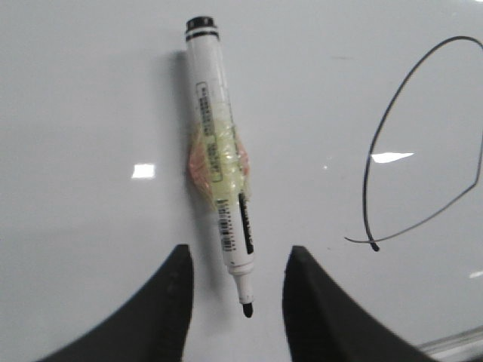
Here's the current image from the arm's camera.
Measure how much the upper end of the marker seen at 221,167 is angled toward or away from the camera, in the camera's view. toward by 3°
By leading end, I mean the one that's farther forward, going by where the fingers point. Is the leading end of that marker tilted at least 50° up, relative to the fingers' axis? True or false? true
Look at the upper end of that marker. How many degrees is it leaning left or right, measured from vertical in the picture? left by 10°
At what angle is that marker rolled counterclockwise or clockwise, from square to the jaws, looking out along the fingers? counterclockwise by 13°
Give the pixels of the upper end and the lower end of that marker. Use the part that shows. 194,17 and 248,317
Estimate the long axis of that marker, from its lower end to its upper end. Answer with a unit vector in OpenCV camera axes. [-0.18, -0.98, -0.09]
